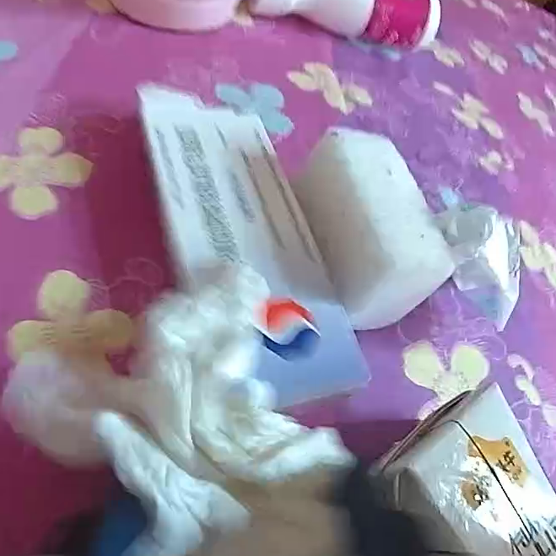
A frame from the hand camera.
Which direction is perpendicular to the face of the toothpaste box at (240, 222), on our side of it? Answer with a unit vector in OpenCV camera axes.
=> (0.35, -0.49, -0.80)
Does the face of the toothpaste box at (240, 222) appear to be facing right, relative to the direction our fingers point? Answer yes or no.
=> yes
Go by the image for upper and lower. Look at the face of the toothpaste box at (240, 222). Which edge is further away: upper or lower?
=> upper
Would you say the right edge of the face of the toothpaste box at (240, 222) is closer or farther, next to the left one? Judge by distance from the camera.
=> farther
